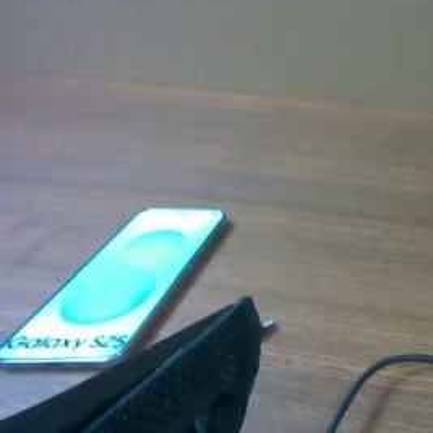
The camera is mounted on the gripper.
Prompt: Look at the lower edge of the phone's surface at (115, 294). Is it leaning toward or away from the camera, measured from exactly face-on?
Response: Toward

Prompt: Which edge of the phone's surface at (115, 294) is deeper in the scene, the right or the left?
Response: Left

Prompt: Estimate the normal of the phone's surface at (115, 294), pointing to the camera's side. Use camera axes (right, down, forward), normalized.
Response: [-0.20, -0.84, -0.51]

